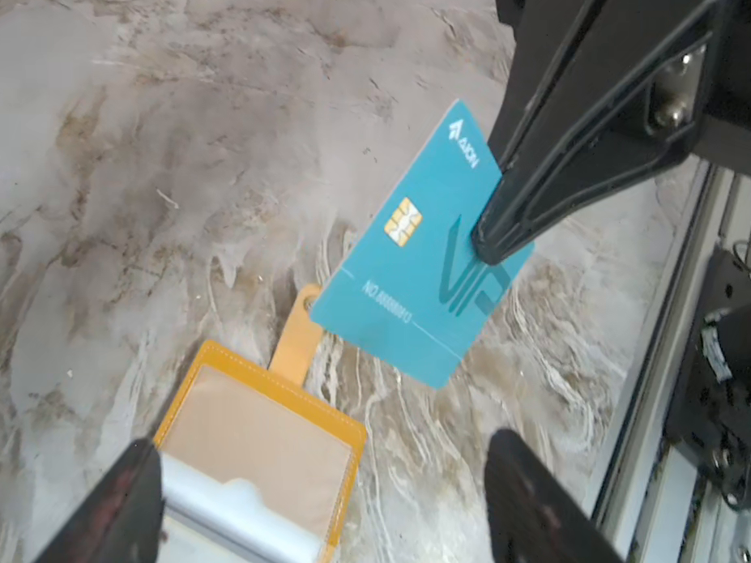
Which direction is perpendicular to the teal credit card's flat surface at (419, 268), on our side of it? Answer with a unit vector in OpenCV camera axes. x=0.68, y=0.51, z=-0.52
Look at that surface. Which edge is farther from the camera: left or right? Right
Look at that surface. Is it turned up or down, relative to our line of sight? Down
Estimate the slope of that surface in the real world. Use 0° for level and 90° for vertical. 60 degrees
